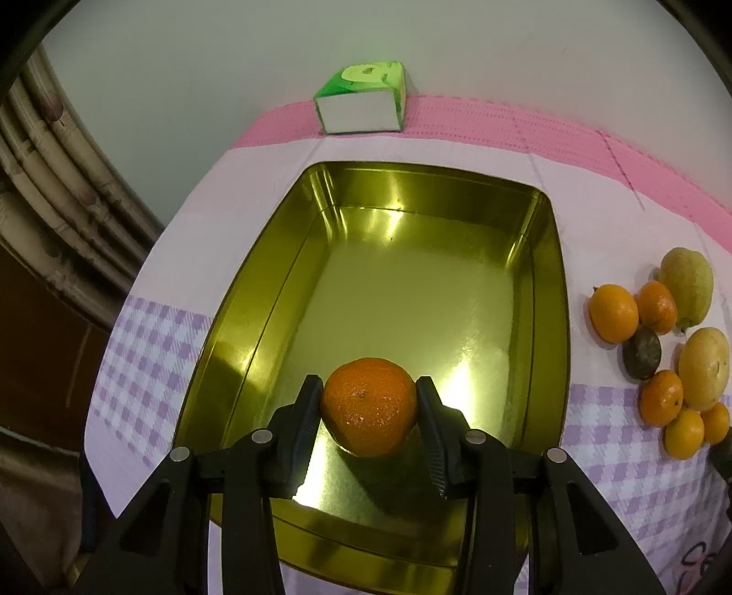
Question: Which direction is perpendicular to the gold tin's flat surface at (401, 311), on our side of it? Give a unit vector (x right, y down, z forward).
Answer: [-0.13, -0.48, -0.87]

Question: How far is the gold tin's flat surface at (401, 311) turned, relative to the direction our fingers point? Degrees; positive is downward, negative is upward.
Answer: -42

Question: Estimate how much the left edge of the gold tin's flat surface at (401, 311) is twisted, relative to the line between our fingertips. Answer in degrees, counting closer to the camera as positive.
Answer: -8

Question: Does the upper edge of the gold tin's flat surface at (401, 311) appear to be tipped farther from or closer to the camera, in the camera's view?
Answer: Farther from the camera.

